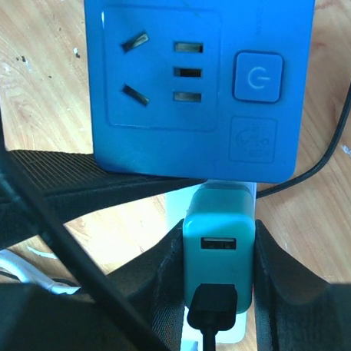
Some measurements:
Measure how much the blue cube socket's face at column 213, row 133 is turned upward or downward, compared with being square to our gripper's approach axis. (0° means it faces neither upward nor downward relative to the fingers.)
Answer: Upward by 31 deg.
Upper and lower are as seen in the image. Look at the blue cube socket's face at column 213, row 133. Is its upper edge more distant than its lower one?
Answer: No.
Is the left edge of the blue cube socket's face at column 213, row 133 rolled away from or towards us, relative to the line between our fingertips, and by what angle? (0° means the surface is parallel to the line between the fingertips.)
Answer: Away from us by 1 deg.
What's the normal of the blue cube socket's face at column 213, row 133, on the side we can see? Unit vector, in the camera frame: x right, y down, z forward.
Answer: [-0.20, 0.31, -0.93]
